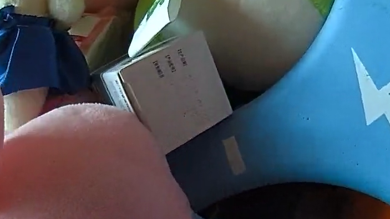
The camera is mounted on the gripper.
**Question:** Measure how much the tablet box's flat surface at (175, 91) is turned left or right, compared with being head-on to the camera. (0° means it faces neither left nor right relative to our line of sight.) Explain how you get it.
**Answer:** Normal (right, down, forward): x=0.40, y=0.03, z=-0.91
Result: 21 degrees right

